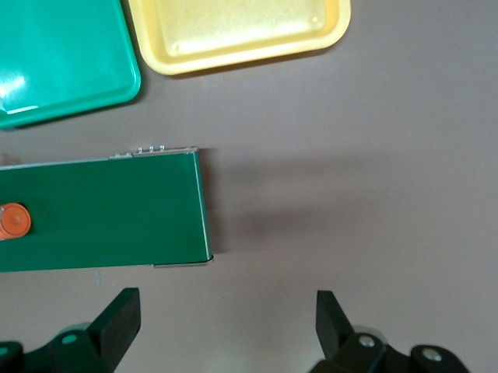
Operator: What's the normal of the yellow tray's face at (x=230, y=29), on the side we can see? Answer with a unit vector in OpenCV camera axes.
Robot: x=-0.07, y=0.26, z=-0.96
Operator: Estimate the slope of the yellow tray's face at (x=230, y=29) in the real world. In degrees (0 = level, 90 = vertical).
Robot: 0°.
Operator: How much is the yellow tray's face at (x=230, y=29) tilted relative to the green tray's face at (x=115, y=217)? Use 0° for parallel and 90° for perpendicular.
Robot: 1°.
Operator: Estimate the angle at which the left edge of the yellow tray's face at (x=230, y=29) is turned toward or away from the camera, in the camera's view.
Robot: 7° away from the camera.
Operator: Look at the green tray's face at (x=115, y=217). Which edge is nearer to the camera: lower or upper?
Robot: The upper edge.
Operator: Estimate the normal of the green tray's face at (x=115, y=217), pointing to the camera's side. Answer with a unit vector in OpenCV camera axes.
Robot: x=-0.05, y=0.26, z=-0.96
